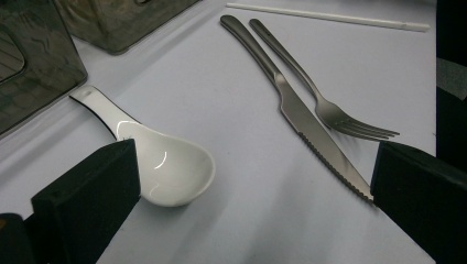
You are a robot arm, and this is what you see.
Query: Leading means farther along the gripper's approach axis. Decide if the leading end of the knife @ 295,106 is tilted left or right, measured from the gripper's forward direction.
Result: left
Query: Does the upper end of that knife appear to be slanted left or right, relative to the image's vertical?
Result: left
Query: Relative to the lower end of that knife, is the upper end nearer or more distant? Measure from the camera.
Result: more distant
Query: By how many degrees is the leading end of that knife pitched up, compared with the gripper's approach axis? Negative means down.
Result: 39
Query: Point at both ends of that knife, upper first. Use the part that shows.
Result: 227,11 and 366,206
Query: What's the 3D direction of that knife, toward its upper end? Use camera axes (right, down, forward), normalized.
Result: x=-0.38, y=-0.77, z=0.52
